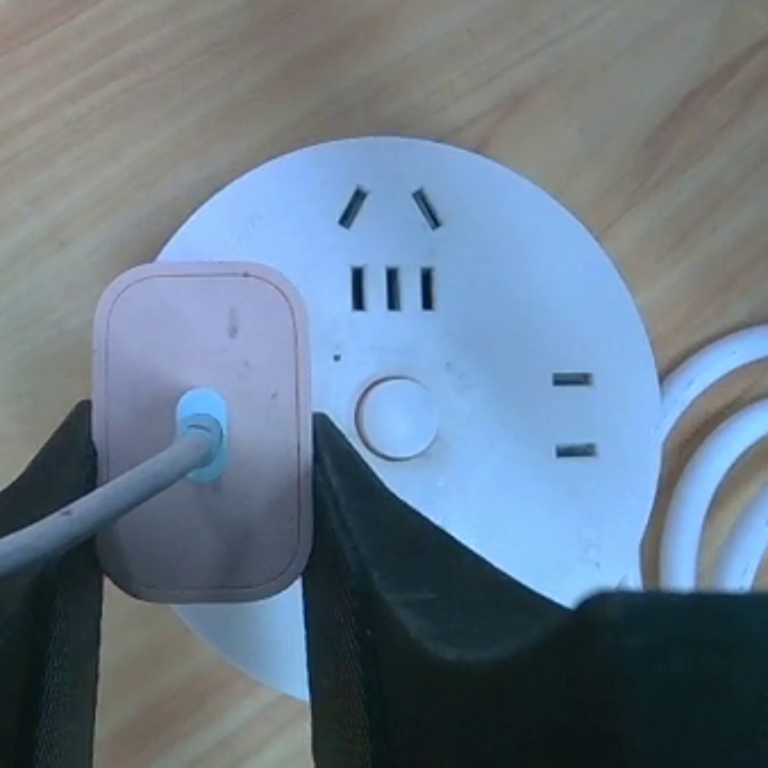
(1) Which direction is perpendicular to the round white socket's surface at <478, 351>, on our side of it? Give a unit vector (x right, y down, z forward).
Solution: [0.34, -0.03, -0.94]
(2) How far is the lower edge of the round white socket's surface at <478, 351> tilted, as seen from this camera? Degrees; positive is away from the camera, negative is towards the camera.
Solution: -4
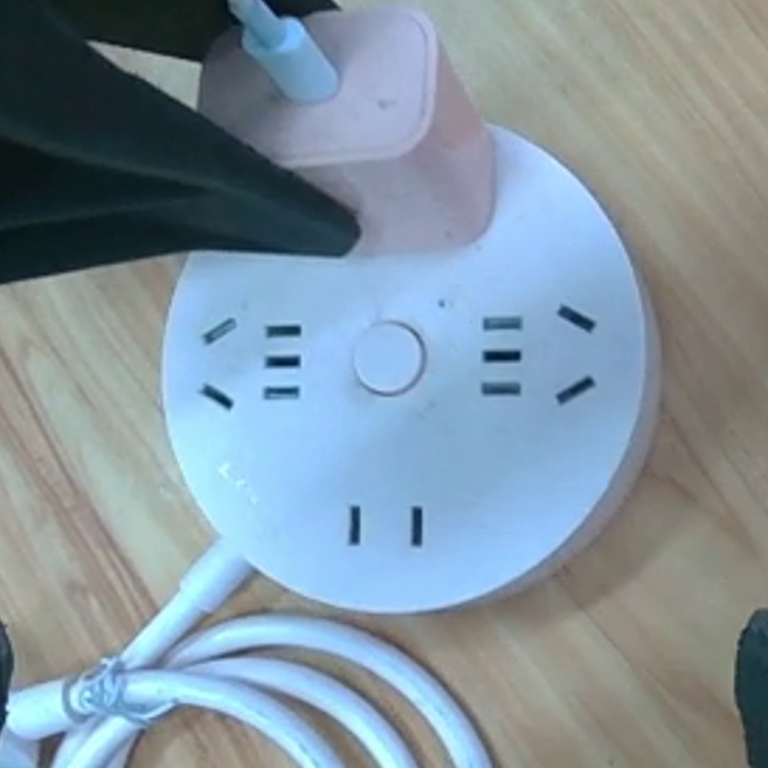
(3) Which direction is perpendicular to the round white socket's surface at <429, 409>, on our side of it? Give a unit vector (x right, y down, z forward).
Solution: [-0.30, -0.12, -0.95]
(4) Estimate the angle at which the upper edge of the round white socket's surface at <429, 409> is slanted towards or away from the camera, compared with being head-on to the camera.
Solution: 6° away from the camera.
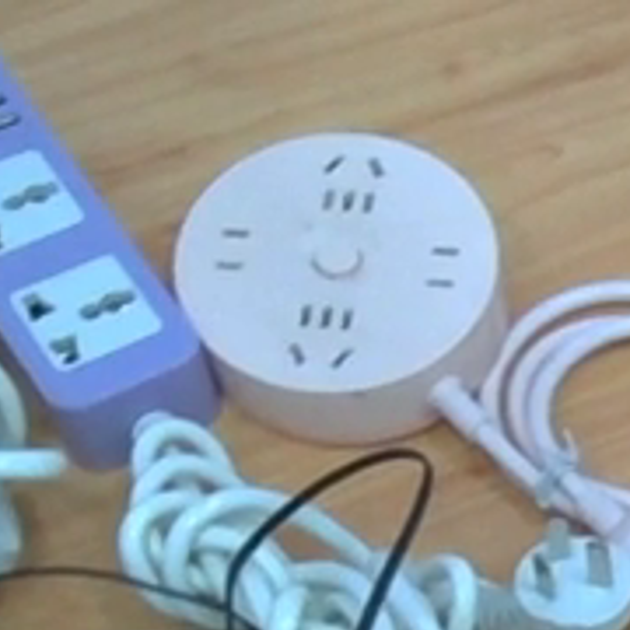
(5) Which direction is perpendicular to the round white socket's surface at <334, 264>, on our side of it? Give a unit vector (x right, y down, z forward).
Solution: [-0.18, -0.61, -0.77]
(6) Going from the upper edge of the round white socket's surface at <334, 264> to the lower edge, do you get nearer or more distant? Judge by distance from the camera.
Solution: Nearer.
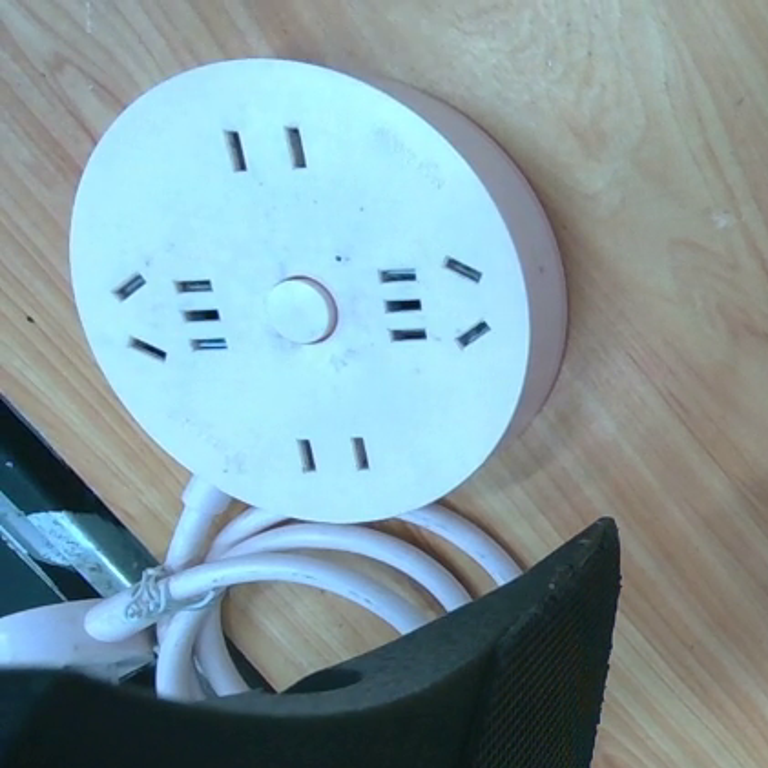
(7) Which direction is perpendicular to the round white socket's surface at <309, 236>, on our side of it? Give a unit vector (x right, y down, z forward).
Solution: [-0.45, 0.25, -0.86]
